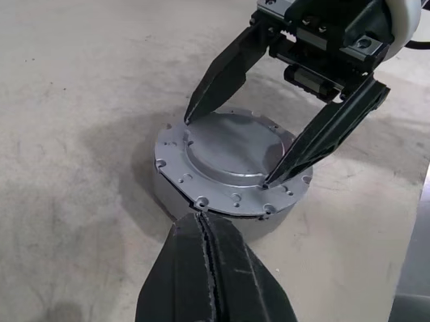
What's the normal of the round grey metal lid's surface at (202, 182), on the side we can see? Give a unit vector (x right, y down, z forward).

(0.14, -0.62, -0.77)

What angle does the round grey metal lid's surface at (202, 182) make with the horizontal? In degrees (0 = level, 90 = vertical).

7°.

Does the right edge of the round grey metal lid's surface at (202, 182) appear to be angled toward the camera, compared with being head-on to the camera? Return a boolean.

False

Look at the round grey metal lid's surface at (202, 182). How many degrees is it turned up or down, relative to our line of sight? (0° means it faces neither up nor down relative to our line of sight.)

35° up.

